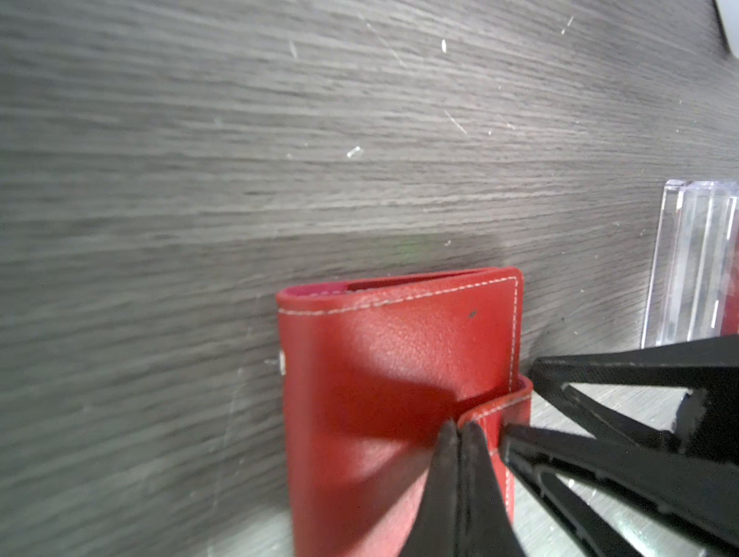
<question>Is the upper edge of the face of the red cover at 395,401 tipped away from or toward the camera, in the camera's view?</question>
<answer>toward the camera</answer>
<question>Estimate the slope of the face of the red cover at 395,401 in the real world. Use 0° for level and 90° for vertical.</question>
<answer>1°</answer>
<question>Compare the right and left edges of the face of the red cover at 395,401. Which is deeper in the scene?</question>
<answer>the right edge</answer>
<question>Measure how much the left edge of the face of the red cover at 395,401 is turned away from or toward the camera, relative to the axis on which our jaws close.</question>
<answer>toward the camera by 32°</answer>
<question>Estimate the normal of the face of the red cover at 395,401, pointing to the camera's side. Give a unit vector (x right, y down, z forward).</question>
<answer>x=0.31, y=0.19, z=-0.93</answer>
